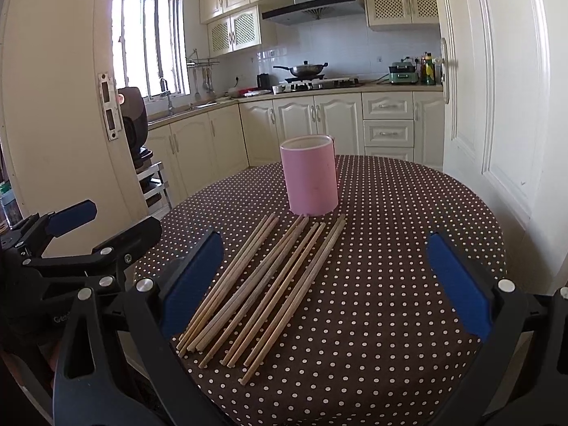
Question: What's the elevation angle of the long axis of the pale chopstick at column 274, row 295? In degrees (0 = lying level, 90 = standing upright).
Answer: 0 degrees

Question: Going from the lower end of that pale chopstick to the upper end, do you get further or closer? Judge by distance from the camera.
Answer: further

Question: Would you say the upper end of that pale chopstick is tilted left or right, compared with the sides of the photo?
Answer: right

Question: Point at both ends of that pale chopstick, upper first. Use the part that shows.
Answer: column 322, row 222 and column 225, row 365

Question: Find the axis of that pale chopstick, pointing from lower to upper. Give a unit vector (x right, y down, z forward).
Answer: x=0.46, y=-0.51, z=0.72

